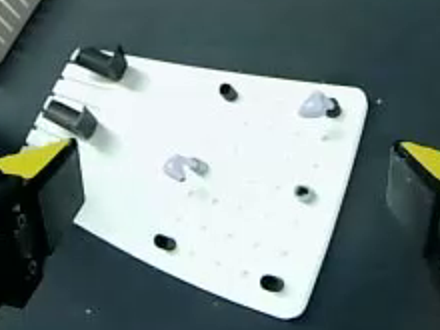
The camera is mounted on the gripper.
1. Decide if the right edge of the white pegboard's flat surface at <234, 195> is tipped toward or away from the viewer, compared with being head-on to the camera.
toward the viewer
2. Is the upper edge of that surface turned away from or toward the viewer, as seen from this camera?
away from the viewer
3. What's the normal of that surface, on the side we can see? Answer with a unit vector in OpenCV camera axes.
(-0.42, -0.32, -0.85)
